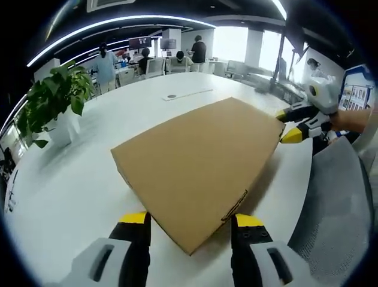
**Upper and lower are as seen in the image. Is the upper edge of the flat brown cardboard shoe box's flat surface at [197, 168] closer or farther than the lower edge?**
Farther.

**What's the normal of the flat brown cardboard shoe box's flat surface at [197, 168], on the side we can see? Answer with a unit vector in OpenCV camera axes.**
x=0.02, y=-0.75, z=-0.66

